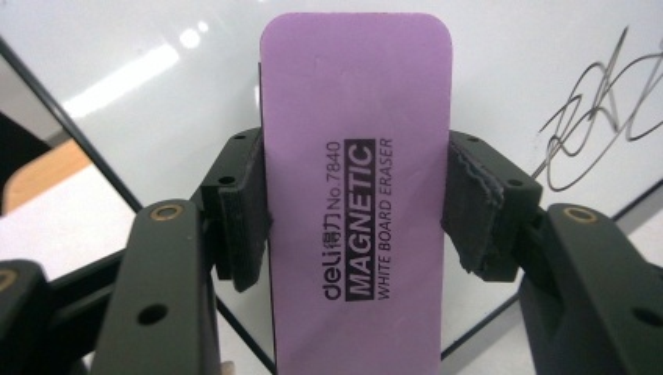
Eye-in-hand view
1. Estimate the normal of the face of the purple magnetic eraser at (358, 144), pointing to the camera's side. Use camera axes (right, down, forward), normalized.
x=0.10, y=0.20, z=-0.97
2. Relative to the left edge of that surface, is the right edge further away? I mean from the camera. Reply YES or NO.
YES
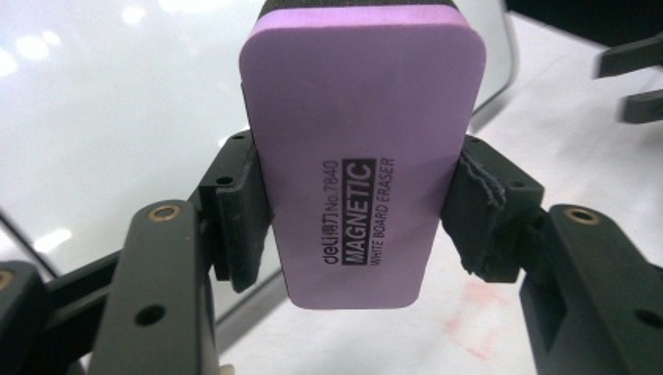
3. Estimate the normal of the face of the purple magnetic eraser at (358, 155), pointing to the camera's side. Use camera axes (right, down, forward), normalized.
x=-0.02, y=0.59, z=-0.81
